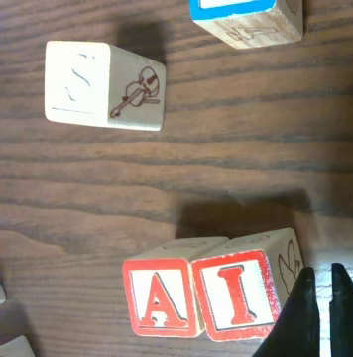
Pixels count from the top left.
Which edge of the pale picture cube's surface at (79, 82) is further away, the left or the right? the left edge
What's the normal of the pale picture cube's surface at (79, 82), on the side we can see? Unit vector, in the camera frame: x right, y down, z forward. [-0.60, 0.06, -0.80]
